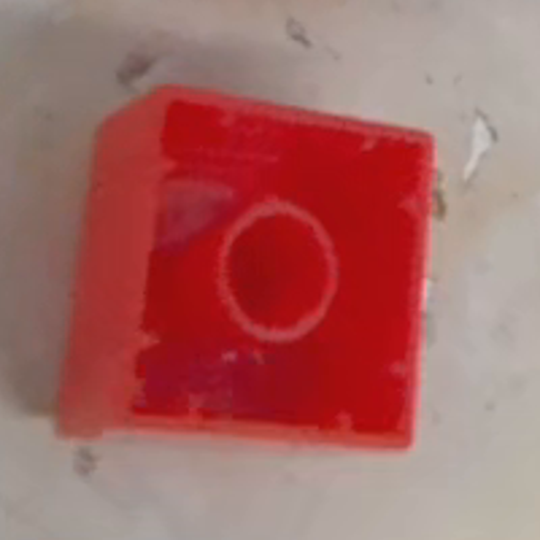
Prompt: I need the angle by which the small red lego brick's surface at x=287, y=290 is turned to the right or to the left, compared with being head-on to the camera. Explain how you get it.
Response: Normal (right, down, forward): [0.16, -0.01, -0.99]
Result: right by 10 deg

